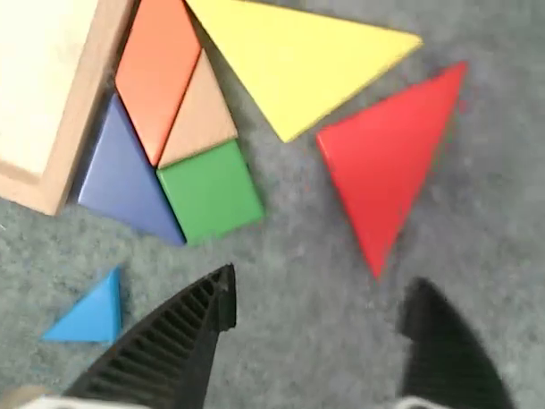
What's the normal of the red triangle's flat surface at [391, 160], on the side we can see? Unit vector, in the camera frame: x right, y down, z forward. x=0.12, y=0.20, z=-0.97
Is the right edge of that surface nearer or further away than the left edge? Further away
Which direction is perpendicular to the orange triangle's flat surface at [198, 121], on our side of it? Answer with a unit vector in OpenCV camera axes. x=0.16, y=0.13, z=-0.98
